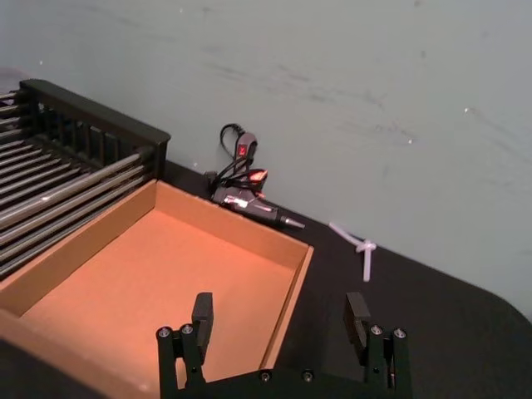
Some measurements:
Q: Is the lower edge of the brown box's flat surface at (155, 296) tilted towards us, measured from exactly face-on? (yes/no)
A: Yes
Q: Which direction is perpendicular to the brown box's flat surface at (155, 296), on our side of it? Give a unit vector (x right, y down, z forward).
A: x=0.24, y=-0.81, z=-0.53
